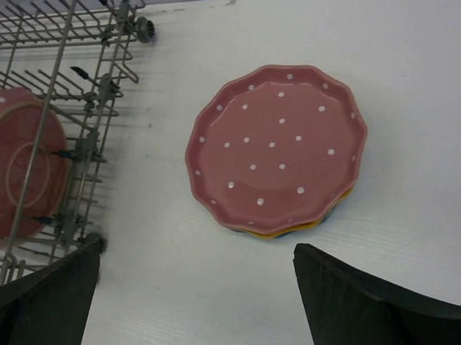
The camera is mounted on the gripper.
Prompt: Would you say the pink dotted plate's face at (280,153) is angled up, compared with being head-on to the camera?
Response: yes

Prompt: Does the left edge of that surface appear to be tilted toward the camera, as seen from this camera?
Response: no

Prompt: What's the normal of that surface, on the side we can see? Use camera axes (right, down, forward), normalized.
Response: x=-0.35, y=-0.32, z=-0.88

